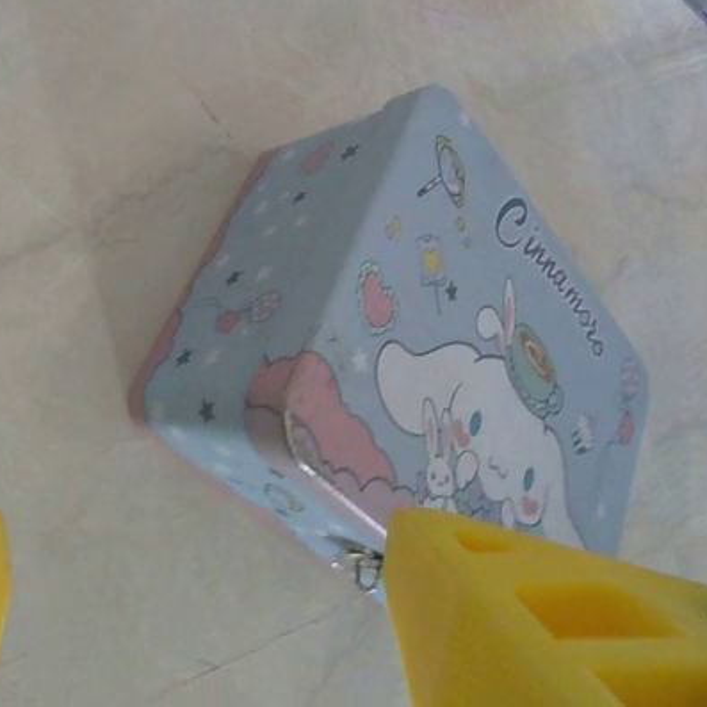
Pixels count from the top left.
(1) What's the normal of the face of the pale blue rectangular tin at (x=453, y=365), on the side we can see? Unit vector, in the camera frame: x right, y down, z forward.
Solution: (0.75, -0.01, -0.66)
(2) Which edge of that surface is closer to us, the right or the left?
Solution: left
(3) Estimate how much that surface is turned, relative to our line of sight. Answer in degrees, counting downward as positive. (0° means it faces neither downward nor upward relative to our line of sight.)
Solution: -1
